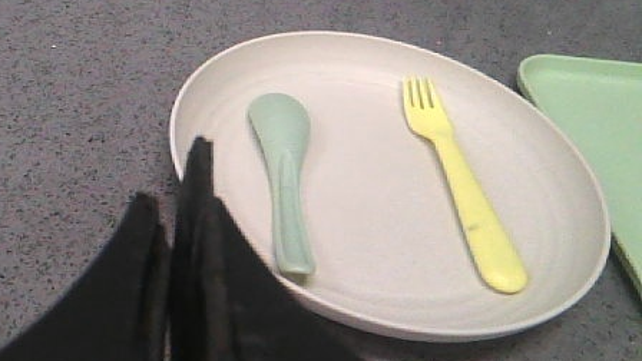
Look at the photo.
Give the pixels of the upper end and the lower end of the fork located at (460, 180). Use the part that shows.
(410, 76) and (515, 292)

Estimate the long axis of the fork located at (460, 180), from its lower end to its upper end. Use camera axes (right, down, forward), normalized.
x=-0.16, y=-0.69, z=0.71

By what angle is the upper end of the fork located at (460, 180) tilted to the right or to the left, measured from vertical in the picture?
To the left by 26°

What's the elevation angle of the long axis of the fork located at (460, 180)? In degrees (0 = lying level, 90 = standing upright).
1°

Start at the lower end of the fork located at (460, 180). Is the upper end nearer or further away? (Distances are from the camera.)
Further away

